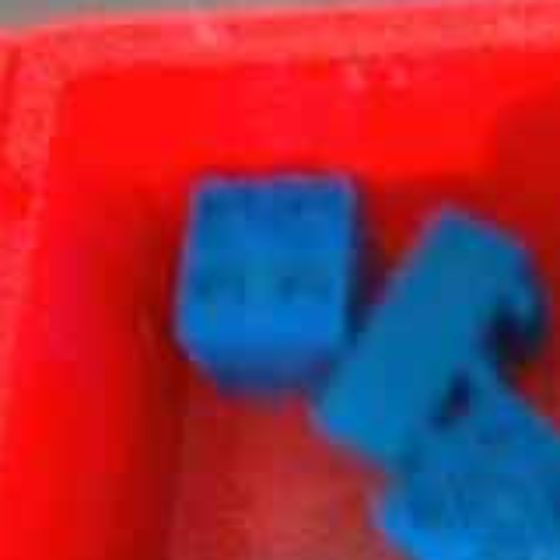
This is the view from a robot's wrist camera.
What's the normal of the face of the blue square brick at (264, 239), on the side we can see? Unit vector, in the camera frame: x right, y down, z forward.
[-0.13, -0.34, -0.93]
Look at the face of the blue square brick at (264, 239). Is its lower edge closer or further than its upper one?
Closer
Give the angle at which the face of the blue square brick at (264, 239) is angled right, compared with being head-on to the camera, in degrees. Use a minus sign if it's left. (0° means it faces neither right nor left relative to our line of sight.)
-9
